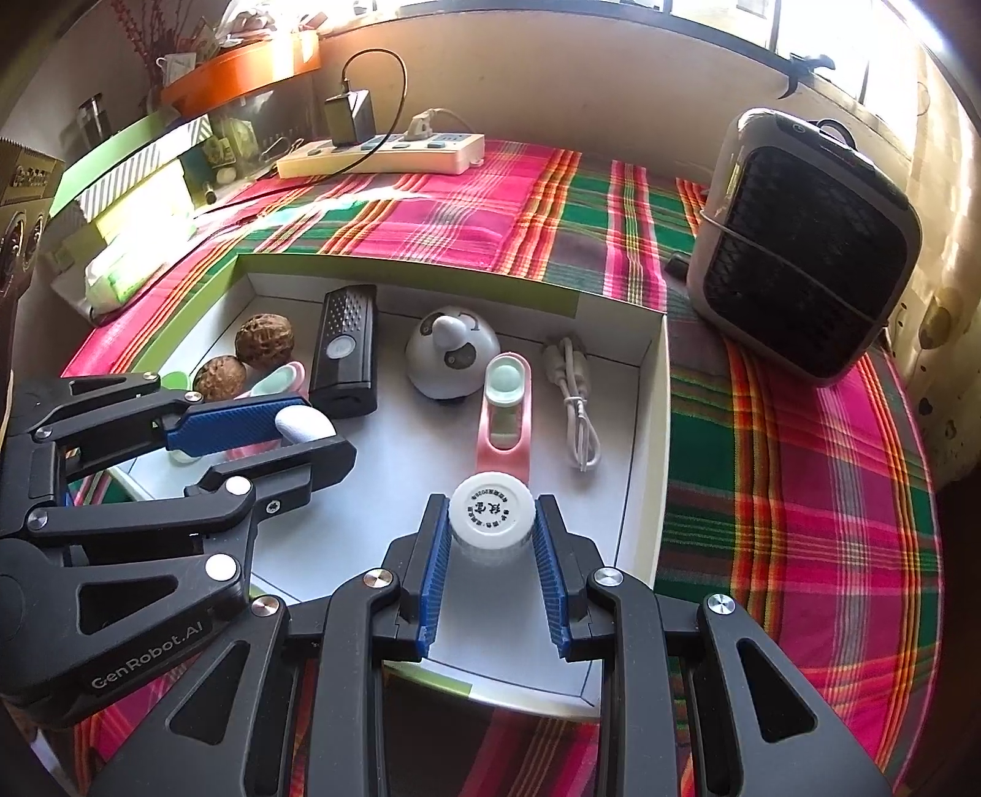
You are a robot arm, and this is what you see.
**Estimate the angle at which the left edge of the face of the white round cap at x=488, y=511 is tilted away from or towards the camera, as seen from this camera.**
Away by 3°

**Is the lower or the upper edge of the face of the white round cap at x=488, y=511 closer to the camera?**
Lower

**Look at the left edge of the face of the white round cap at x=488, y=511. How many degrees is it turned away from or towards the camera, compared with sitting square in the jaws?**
Away by 3°

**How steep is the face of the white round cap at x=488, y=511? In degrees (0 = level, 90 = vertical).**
4°

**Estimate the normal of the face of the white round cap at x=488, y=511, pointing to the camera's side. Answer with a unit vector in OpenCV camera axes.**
(-0.04, -0.63, -0.78)

